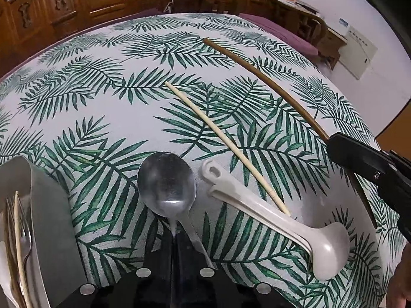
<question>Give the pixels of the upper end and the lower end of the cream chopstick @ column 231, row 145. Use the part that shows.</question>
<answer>column 164, row 82 and column 288, row 217</answer>
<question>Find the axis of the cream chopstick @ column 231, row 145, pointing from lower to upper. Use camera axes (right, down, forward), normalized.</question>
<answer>(-0.61, -0.71, 0.35)</answer>
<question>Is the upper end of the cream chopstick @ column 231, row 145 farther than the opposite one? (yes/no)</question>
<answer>Yes.</answer>
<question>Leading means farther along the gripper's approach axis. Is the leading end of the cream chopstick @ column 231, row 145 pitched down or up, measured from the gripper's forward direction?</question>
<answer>Up.</answer>
